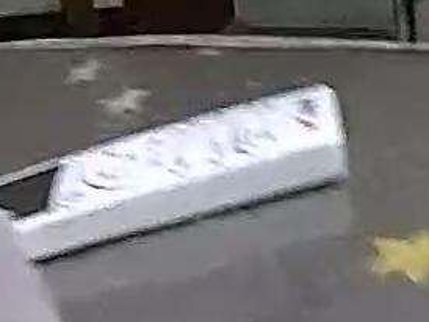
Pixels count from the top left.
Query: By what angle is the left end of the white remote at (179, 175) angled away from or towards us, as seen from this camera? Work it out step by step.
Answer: Ends: left (17, 229); right (345, 128)
Axis, right to left (right, down, forward): [-0.97, 0.23, 0.06]
Result: away from us by 5°
